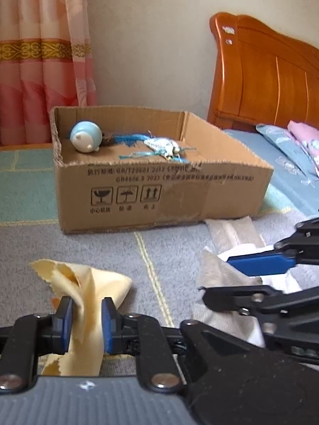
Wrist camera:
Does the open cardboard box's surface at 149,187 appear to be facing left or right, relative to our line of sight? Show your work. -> Normal (right, down, forward): [0.36, 0.59, -0.73]
Result: Right.
